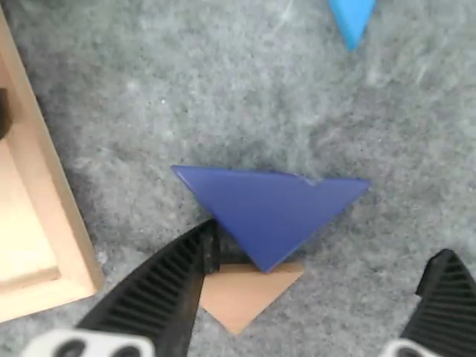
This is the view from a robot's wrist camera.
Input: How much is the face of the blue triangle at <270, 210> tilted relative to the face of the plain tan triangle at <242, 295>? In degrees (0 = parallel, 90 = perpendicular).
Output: 2 deg
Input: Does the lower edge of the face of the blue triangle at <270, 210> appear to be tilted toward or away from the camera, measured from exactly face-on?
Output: away
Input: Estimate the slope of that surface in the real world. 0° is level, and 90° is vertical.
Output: 2 deg
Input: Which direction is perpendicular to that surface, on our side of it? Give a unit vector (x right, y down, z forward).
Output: x=-0.02, y=0.14, z=-0.99
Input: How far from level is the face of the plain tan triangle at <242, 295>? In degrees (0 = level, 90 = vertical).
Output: 1 deg
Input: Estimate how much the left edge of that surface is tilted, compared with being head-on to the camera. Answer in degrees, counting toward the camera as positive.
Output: -1
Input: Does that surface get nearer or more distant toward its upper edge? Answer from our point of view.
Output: nearer
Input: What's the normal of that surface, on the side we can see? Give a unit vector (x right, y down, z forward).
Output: x=-0.02, y=0.16, z=-0.99
